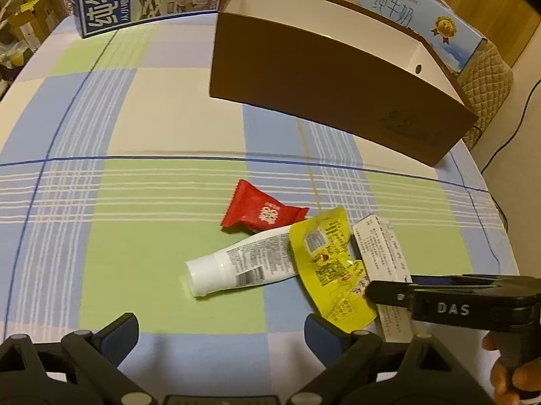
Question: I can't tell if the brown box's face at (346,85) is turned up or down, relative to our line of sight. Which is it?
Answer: down

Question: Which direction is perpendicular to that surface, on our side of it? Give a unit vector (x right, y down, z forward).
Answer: x=-0.10, y=0.83, z=-0.55

